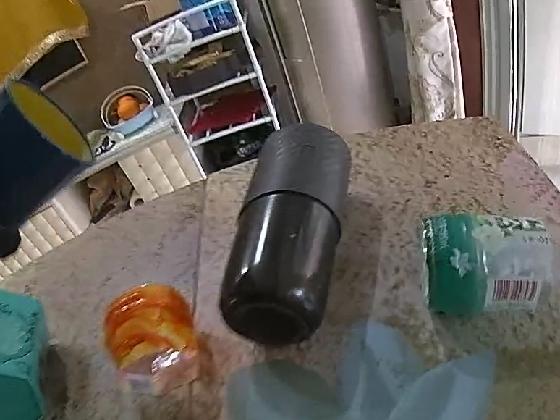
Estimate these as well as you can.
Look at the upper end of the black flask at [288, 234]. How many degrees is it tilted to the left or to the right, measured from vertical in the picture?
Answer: Right by 12 degrees
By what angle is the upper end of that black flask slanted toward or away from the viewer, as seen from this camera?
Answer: Away by 40 degrees
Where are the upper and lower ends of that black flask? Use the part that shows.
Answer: [314, 123] and [266, 346]
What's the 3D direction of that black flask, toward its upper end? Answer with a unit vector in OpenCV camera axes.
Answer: (0.16, -0.75, 0.64)
